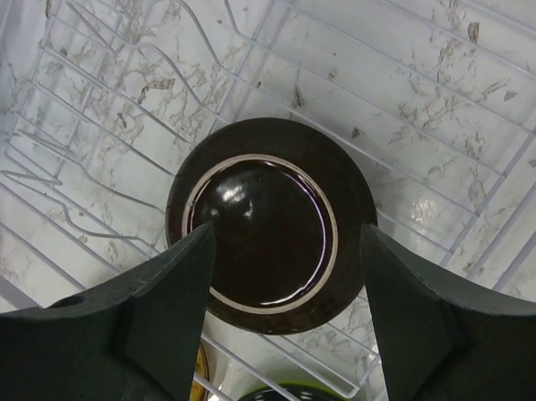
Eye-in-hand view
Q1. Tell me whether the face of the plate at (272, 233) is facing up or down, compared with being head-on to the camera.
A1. down

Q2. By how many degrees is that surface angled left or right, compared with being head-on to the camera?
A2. 20 degrees left

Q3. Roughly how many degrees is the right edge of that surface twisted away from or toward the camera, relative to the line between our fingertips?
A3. 16 degrees toward

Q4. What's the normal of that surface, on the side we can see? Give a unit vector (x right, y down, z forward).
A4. (-0.34, 0.13, -0.93)

